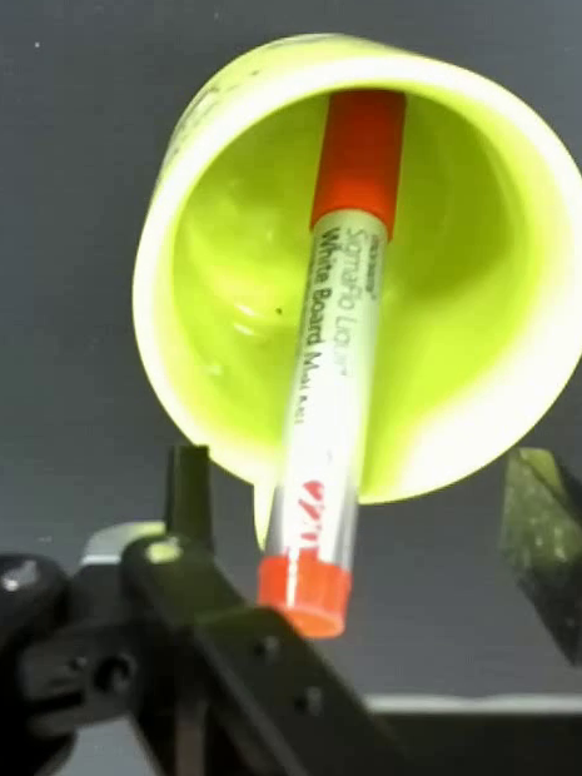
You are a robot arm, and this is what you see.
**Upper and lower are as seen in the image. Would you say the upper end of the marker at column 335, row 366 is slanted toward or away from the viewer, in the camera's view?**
Away

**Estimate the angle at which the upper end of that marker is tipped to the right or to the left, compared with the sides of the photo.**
Right by 7 degrees

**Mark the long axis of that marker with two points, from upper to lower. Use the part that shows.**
column 371, row 88 and column 301, row 635

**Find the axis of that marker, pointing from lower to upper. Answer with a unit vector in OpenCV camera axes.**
x=0.13, y=-0.86, z=0.49

